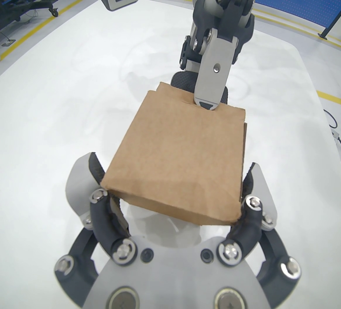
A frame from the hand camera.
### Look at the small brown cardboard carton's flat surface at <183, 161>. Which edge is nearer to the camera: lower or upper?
Lower

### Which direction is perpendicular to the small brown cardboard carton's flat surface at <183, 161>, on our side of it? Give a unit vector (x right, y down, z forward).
[0.06, -0.48, -0.87]

